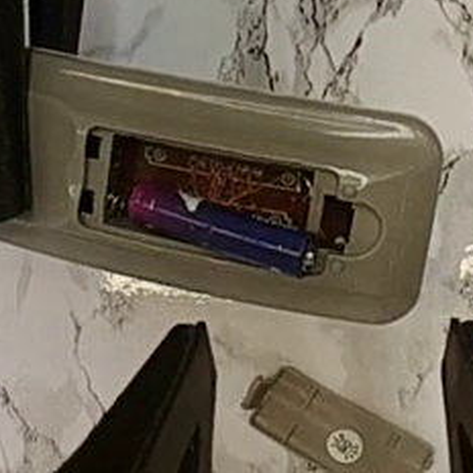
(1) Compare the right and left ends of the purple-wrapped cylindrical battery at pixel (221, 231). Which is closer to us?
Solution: right
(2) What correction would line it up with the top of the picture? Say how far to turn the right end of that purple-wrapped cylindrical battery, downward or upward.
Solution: turn it 18 degrees up
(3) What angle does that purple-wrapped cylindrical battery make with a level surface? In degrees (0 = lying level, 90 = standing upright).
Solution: 12 degrees
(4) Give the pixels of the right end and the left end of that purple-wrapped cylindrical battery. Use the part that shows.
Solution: (314, 260) and (129, 200)
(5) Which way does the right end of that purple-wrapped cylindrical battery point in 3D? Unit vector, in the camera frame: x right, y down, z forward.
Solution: (0.94, 0.30, -0.17)
